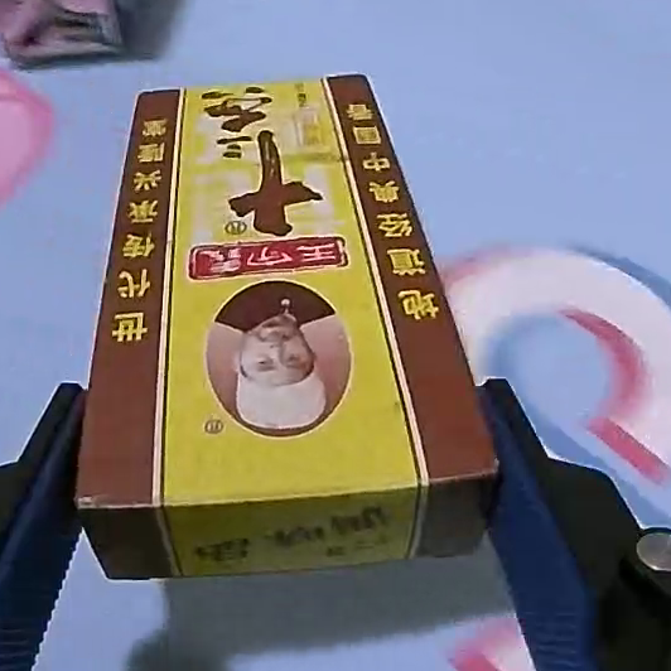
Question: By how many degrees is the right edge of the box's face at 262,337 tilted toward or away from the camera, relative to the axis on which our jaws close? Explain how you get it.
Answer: Normal (right, down, forward): [-0.01, -0.69, -0.72]
Line between the fingertips: [1.00, 0.00, 0.08]
Result: 3° toward the camera

